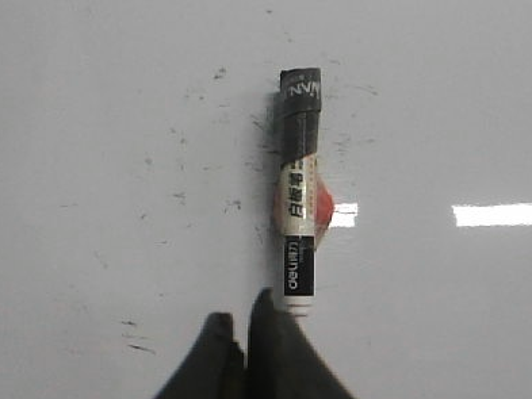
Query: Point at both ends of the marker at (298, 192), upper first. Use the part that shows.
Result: (299, 68) and (297, 315)
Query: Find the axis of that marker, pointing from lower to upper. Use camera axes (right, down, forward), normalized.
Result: [0.01, -1.00, 0.08]
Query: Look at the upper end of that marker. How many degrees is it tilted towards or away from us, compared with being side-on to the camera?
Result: Away from us by 6 deg.
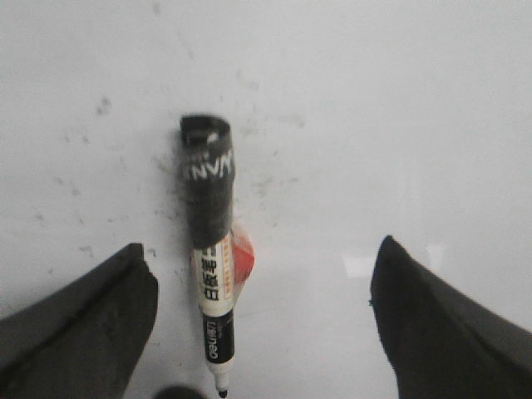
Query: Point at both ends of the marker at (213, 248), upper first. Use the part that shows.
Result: (206, 115) and (220, 398)
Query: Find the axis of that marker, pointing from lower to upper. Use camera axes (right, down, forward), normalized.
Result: [0.01, -0.87, -0.48]
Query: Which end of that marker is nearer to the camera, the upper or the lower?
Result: The upper end.
